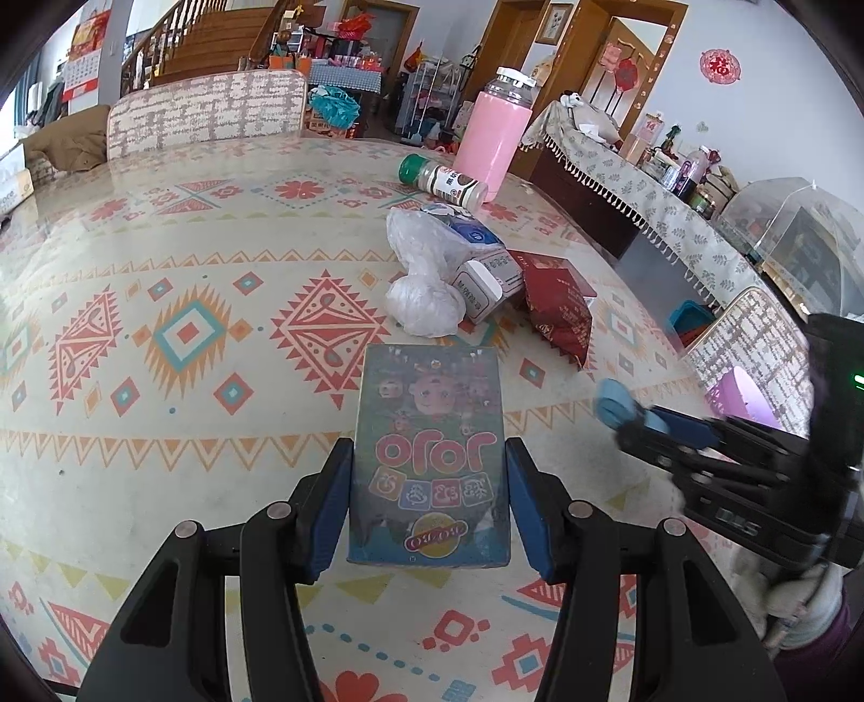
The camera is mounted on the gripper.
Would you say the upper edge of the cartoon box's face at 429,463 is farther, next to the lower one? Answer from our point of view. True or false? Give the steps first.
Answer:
Normal (right, down, forward): x=0.02, y=-0.56, z=-0.83
Result: true
